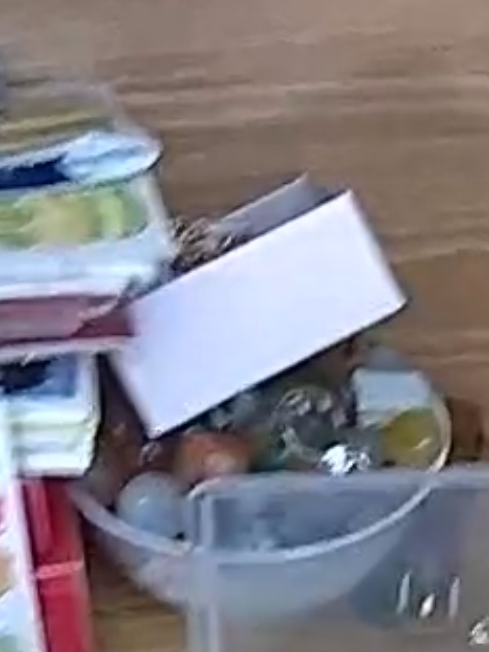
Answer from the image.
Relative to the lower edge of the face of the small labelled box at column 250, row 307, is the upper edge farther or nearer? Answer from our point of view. nearer
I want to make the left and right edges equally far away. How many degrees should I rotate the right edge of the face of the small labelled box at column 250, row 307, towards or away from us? turn it towards us by 6°
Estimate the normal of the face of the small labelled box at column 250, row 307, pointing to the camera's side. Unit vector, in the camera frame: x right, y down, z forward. (0.10, 0.23, -0.97)
